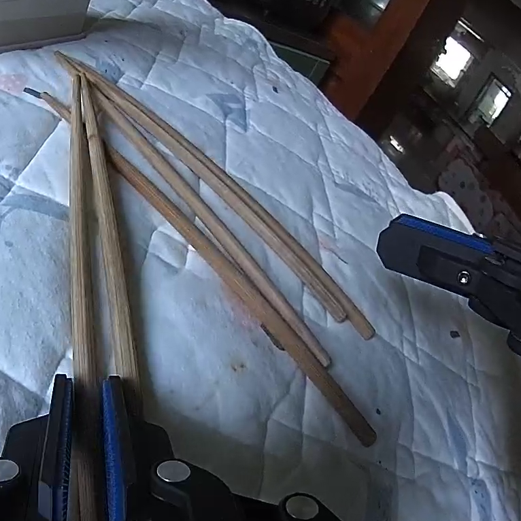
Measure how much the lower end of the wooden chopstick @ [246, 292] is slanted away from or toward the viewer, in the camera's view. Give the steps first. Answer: Ends: lower [372, 444]; upper [105, 150]
Axis, upper to lower (right, down, forward): (0.69, 0.71, -0.12)
Result: toward by 6°
